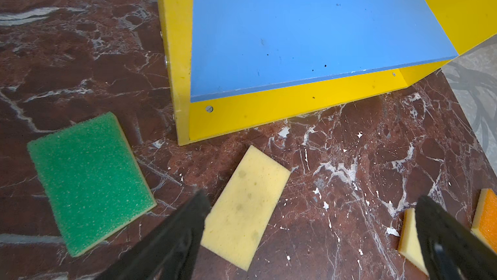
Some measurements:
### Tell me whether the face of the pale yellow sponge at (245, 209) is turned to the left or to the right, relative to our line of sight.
Right.

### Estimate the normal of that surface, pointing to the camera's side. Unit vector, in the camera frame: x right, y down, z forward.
(0.21, -0.25, -0.94)

